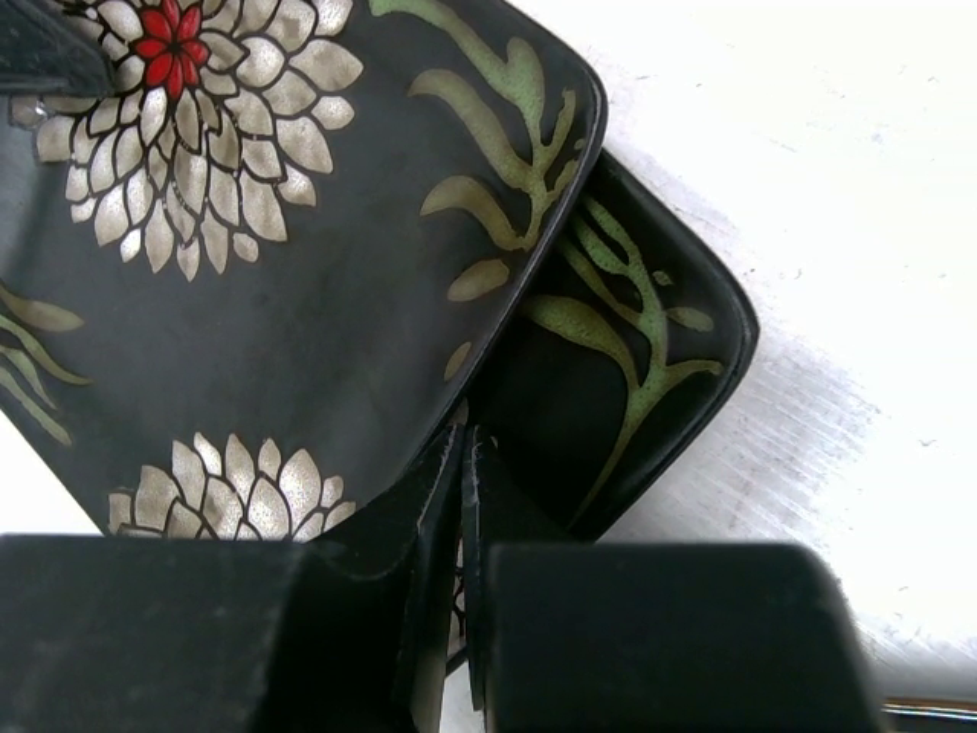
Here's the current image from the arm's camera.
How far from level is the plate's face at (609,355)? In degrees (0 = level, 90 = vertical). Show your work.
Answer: Normal (right, down, forward): (-0.46, 0.06, -0.89)
Up: (-0.48, -0.05, -0.88)
Result: 6°.
